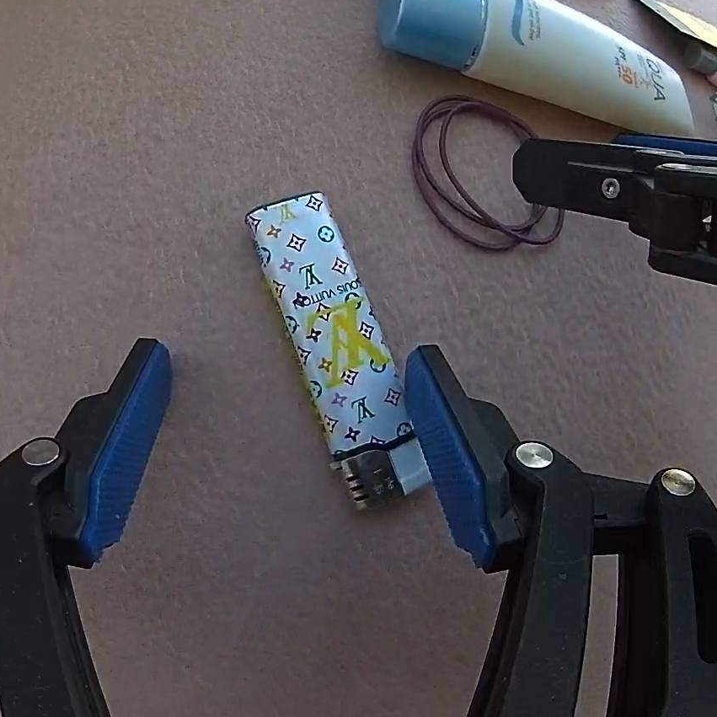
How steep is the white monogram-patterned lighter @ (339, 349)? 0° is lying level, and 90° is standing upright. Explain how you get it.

Ends: upper (284, 198); lower (394, 499)
Axis, lower to upper (right, down, forward): [-0.34, -0.94, -0.02]
Up: [0.27, -0.10, -0.96]
Result: 1°.

